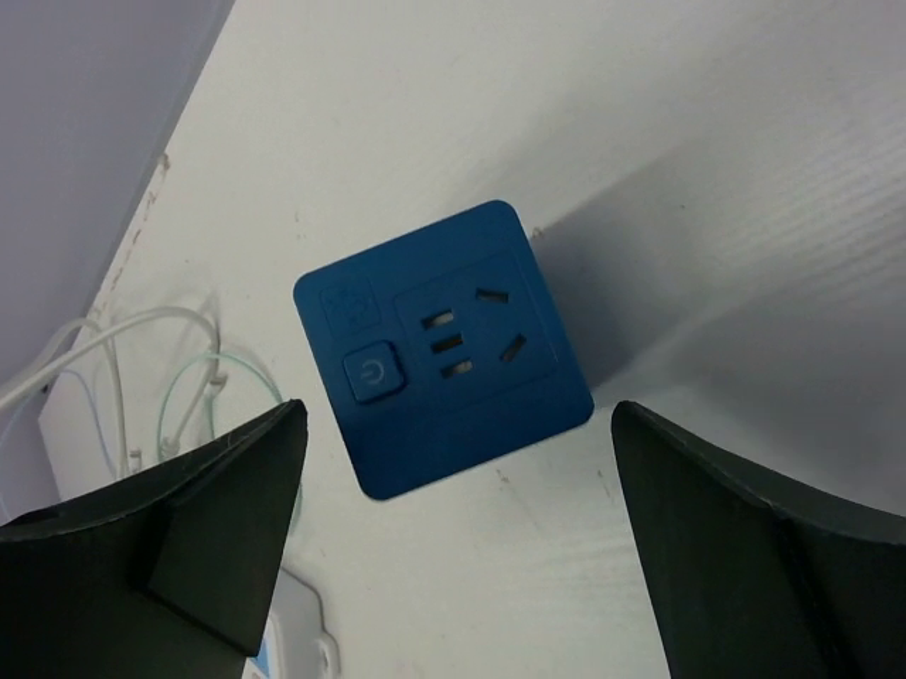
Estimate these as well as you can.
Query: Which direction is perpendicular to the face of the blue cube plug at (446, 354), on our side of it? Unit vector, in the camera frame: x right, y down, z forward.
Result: x=-0.13, y=-0.08, z=-0.99
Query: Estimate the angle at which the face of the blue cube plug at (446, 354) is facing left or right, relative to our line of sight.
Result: 8° left.
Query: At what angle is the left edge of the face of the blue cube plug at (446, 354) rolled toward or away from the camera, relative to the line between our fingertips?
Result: 6° away.
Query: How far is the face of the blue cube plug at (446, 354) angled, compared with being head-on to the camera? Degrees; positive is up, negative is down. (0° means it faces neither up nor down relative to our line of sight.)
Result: 3
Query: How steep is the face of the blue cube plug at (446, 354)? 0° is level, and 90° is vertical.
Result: 38°.
